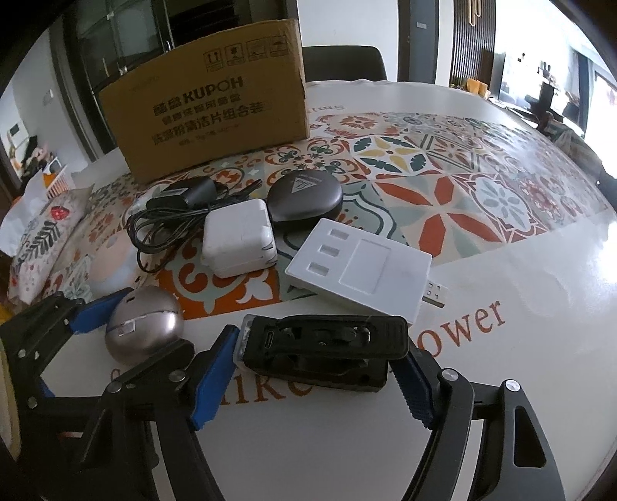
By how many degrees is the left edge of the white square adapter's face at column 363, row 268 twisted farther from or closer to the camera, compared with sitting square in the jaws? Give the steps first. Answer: Normal (right, down, forward): x=-0.09, y=-0.61, z=-0.78
Line between the fingertips: x=1.00, y=0.00, z=-0.01
Result: Farther from the camera by 5 degrees.
